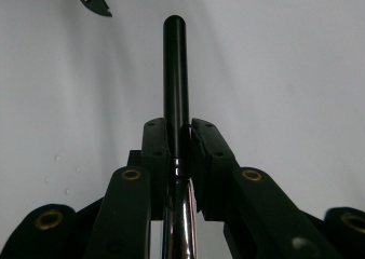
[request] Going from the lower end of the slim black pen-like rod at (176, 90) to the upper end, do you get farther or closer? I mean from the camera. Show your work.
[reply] Ends: upper (175, 15); lower (177, 158)
Axis, lower to upper (right, down, forward): x=-0.02, y=-0.99, z=0.13
Result: Farther.
